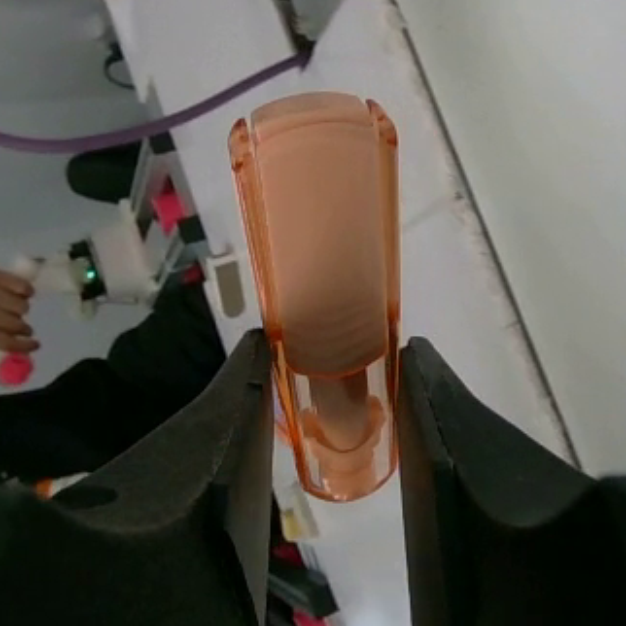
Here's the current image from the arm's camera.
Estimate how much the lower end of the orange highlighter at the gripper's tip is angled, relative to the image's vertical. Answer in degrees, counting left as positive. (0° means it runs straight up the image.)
-3
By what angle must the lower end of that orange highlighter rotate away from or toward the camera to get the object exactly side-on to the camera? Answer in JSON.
{"turn": "toward", "degrees": 29}
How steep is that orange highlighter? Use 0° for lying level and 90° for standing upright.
3 degrees
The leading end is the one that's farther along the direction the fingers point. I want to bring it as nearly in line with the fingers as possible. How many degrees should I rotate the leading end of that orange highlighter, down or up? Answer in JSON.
{"turn": "down", "degrees": 64}
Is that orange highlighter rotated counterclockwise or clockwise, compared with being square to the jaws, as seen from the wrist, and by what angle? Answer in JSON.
{"direction": "counterclockwise", "degrees": 2}
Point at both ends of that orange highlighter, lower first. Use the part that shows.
(340,501) and (316,93)
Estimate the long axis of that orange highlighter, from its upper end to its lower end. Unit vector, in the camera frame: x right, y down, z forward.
(0.06, 0.88, 0.47)
